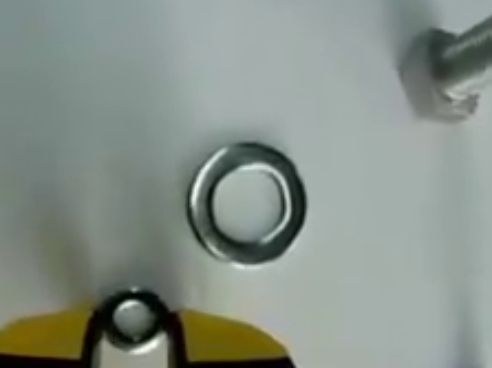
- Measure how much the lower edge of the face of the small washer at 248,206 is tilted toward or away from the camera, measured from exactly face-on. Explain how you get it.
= Normal (right, down, forward): [0.27, -0.06, -0.96]
Result: 1° toward.
